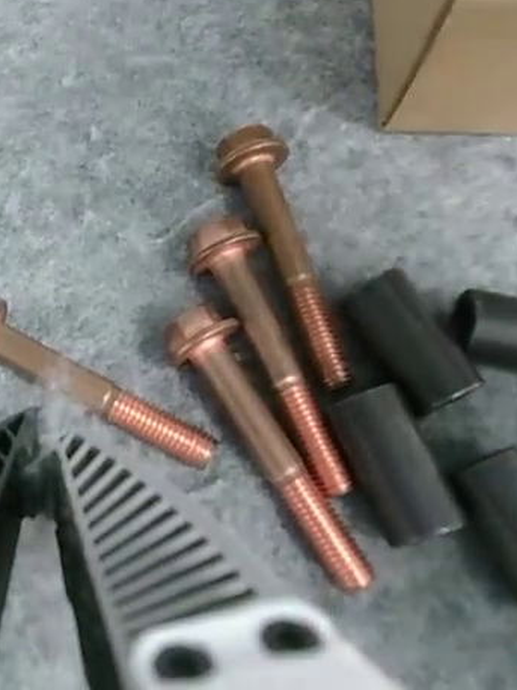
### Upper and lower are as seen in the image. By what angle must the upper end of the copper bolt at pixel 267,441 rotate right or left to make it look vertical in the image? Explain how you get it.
Ends: upper 185,312; lower 361,589
Result: Turn it 32° right.

